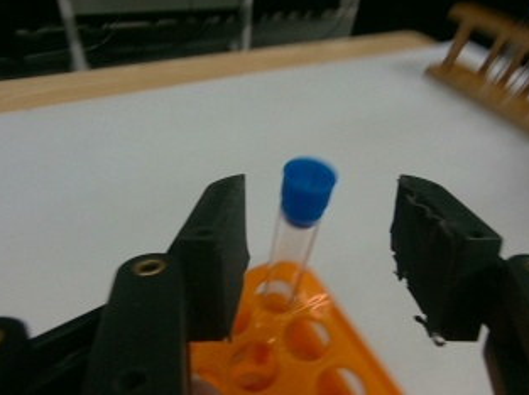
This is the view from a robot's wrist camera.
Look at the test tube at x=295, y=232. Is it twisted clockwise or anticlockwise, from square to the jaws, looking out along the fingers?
clockwise
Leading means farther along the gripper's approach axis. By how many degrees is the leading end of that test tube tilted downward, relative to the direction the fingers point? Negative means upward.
64
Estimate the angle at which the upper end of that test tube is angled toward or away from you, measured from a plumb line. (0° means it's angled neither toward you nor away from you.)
0 deg
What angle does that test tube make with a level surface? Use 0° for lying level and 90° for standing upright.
89 deg
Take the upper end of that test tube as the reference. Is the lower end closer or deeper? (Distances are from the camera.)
deeper
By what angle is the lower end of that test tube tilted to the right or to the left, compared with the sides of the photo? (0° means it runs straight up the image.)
14 deg left
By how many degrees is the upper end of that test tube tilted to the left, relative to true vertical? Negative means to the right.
0
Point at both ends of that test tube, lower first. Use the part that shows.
x=276, y=310 and x=314, y=157
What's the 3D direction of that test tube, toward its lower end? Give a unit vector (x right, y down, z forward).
[-0.10, 0.72, 0.69]
